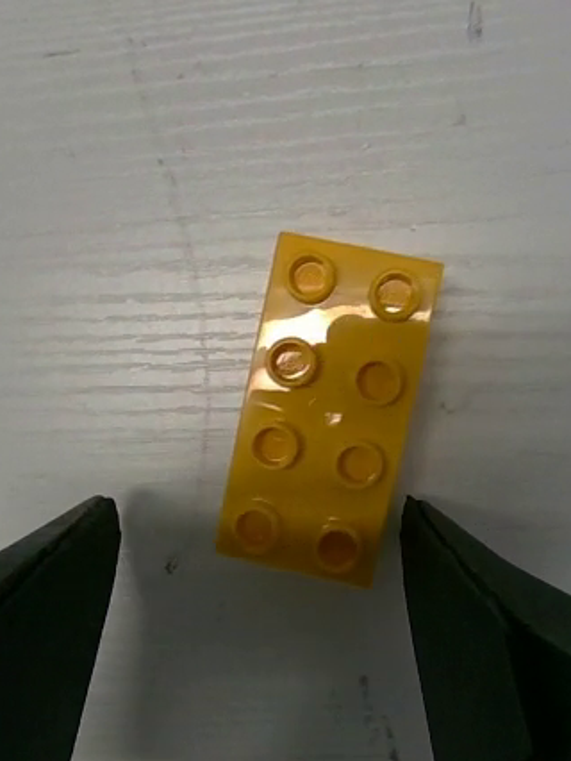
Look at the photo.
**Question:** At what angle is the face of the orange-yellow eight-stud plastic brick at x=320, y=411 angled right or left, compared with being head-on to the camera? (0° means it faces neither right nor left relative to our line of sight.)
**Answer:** 5° left.

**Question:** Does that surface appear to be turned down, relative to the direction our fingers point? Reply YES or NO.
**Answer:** NO

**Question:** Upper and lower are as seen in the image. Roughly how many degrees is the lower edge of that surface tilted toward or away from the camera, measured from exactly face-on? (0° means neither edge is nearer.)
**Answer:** 4° away.

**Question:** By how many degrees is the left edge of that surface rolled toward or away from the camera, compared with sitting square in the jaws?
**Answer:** 8° away.

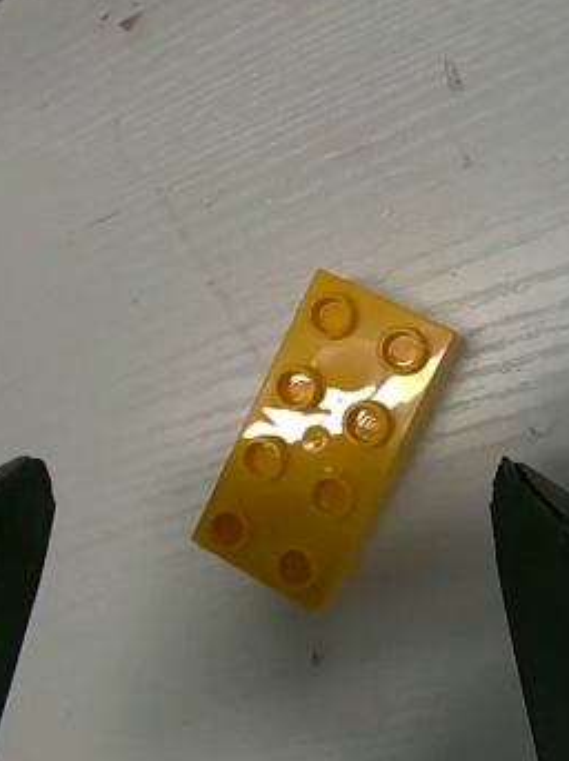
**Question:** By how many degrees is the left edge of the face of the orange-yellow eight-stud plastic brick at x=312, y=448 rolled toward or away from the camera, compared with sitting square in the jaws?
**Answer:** 14° away.

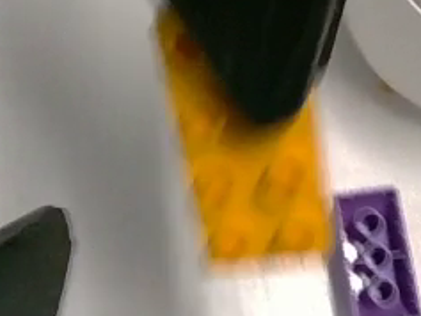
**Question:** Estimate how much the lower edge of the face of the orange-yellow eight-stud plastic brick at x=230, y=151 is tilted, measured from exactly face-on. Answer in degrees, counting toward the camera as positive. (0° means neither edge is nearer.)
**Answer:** -13

